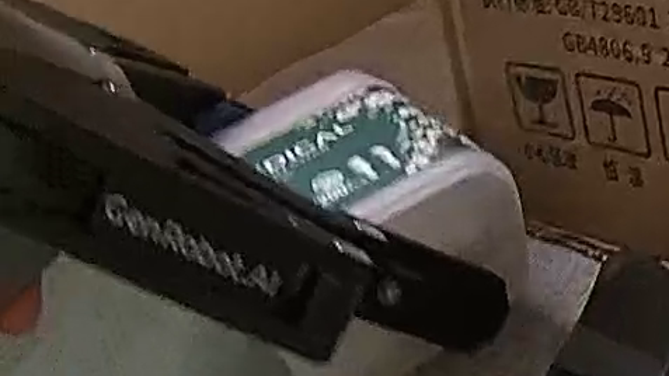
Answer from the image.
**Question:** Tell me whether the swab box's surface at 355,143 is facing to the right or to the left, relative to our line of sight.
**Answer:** Left.

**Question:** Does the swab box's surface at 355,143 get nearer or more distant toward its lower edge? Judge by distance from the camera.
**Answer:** Nearer.

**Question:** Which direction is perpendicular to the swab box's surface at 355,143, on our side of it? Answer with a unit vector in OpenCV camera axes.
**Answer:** (-0.26, -0.84, -0.48)

